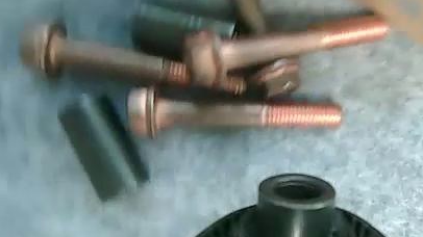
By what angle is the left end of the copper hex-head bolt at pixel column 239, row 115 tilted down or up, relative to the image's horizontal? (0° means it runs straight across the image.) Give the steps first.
Ends: left column 127, row 112; right column 342, row 117
Result: up by 1 deg
